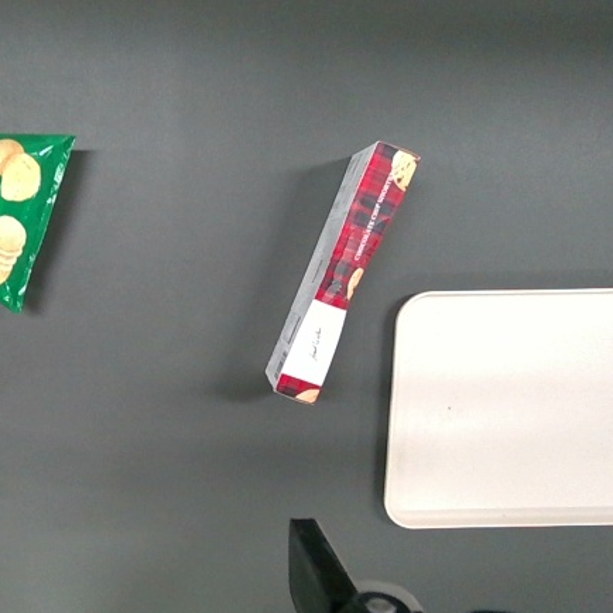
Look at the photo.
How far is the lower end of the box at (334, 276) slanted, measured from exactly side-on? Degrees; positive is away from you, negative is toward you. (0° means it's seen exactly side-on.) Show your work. Ends: lower (285, 395); upper (388, 144)
Axis, upper to lower (right, down, forward): (-0.36, 0.93, 0.01)
Result: -4
